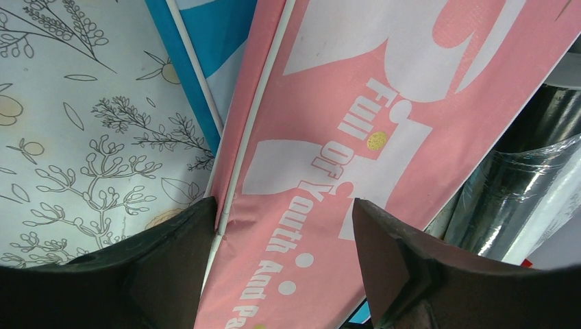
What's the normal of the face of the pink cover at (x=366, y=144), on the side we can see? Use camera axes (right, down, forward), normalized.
[0.31, 0.49, -0.81]
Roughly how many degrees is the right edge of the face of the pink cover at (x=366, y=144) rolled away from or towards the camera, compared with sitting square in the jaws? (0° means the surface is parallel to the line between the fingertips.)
19° away
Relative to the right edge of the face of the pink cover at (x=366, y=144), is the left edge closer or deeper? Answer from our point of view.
Closer
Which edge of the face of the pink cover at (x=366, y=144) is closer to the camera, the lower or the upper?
Upper
